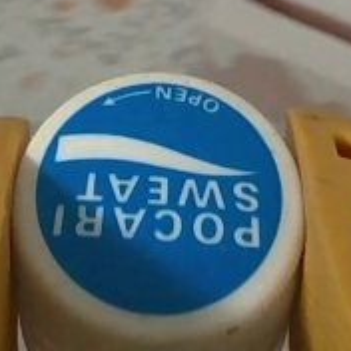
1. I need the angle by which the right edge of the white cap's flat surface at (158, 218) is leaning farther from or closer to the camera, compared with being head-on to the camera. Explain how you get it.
Normal (right, down, forward): x=0.05, y=-0.54, z=-0.84
Result: Farther from the camera by 2 degrees.
